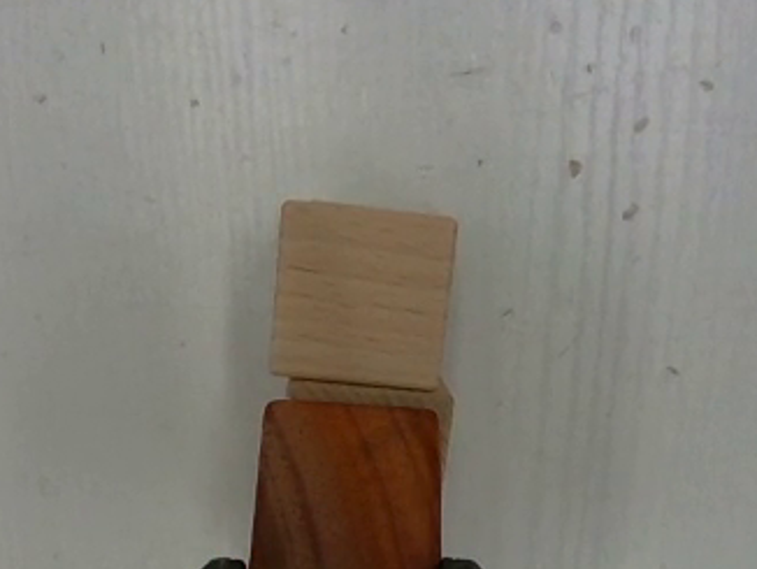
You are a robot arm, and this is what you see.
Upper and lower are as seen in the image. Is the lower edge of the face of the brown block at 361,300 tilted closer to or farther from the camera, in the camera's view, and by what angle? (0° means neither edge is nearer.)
0°.
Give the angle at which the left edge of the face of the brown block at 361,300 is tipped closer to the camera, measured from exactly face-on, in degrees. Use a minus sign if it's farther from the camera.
2
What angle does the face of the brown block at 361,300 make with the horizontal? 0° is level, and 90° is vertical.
4°.
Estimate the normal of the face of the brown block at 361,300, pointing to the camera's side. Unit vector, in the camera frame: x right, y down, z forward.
x=0.06, y=-0.01, z=-1.00
